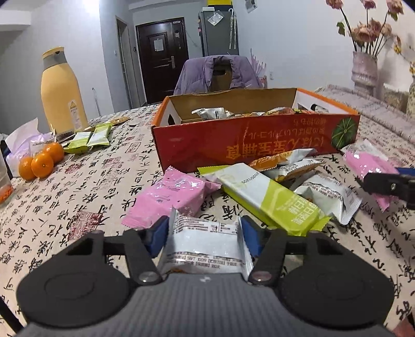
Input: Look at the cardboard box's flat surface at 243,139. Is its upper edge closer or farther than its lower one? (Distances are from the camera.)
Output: Closer
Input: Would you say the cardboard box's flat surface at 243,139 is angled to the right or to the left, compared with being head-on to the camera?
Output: To the right
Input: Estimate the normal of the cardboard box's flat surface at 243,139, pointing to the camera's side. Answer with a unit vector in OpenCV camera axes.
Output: (0.12, 0.57, -0.82)
